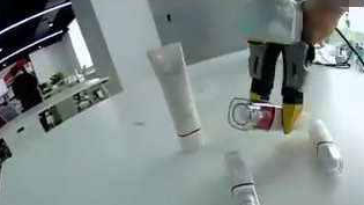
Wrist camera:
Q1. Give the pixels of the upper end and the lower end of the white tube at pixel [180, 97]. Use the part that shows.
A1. [163, 46] and [195, 149]

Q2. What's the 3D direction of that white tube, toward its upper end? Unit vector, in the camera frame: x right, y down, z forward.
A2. x=-0.28, y=-0.94, z=-0.21

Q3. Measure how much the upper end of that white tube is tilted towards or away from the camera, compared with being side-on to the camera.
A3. Towards by 12°

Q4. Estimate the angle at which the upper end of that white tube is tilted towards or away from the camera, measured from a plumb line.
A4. Away by 3°

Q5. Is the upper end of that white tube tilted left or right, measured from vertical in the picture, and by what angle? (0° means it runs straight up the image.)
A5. Left by 17°

